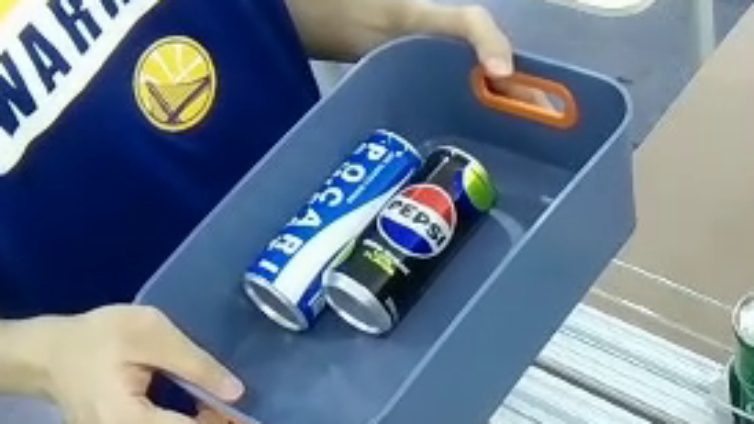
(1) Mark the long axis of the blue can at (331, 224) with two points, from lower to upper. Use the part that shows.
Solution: (263, 313) and (401, 137)
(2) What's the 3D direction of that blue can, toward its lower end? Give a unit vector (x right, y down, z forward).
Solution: (-0.58, 0.75, -0.31)
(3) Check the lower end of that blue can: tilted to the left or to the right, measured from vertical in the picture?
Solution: to the left
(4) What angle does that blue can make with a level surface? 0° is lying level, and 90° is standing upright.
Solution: 7 deg
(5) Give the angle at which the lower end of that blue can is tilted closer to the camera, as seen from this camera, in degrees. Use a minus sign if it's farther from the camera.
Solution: 16
